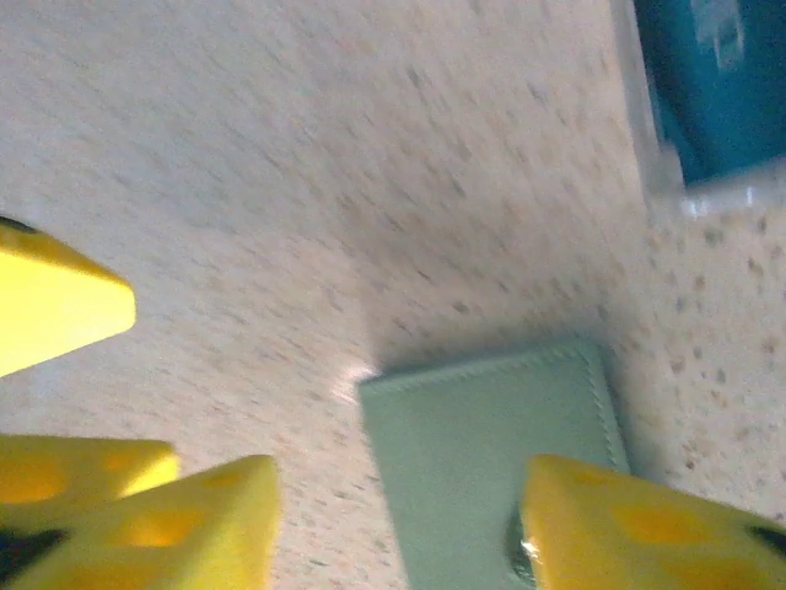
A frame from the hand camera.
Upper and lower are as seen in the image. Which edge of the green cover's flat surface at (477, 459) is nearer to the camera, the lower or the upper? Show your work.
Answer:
Normal (right, down, forward): [-0.45, 0.09, -0.89]
Result: Upper.
